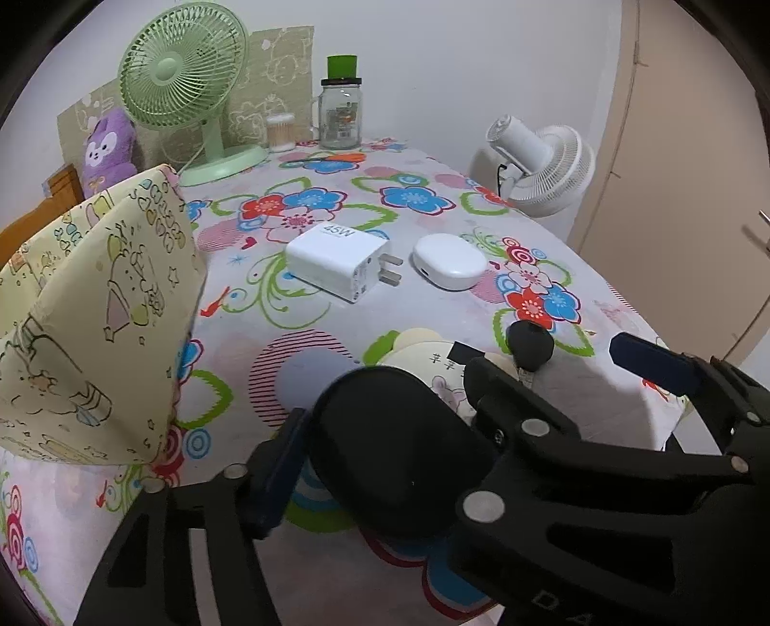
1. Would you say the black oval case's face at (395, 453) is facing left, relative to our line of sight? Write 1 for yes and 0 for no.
1
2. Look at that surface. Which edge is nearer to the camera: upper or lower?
lower
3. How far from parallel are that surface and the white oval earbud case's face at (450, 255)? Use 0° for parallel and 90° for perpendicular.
17 degrees
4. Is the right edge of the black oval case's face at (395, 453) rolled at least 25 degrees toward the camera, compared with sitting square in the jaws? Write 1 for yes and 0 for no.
0
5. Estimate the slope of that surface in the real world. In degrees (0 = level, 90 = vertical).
19 degrees
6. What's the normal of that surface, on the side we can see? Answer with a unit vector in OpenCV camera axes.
x=-0.27, y=-0.61, z=-0.74
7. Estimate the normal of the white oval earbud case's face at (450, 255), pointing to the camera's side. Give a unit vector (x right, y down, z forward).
x=0.03, y=-0.66, z=-0.75
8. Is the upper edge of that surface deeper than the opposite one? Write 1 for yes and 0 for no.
1
